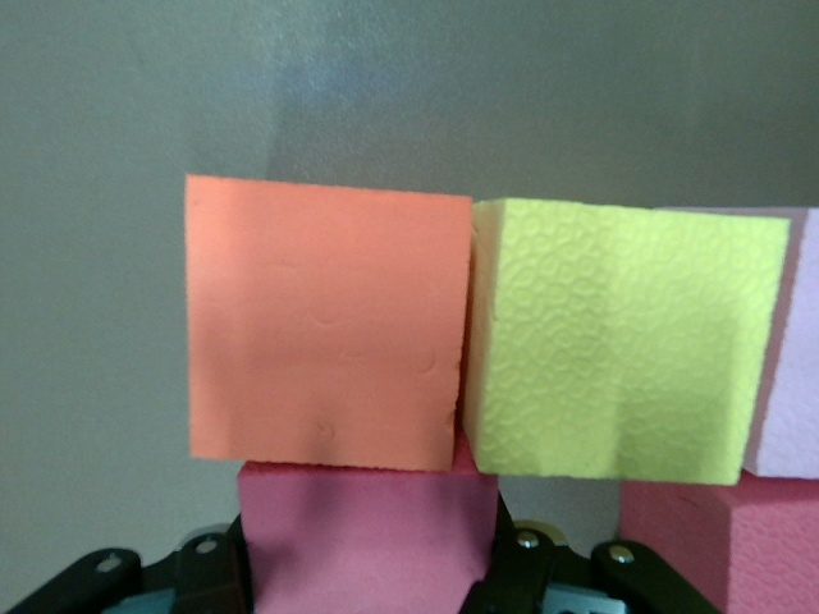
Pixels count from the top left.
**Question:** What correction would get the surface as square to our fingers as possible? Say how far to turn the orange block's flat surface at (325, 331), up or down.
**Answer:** Turn it 2 deg up.

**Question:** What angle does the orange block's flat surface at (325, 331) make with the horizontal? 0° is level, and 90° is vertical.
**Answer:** 2 deg.

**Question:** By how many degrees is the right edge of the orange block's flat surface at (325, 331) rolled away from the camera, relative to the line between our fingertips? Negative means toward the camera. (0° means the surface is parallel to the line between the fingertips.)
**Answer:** 3

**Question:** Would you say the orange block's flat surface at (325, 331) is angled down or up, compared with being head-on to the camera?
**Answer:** Down.

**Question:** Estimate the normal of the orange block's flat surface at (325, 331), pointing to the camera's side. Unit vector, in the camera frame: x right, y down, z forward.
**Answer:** [0.05, 0.15, -0.99]

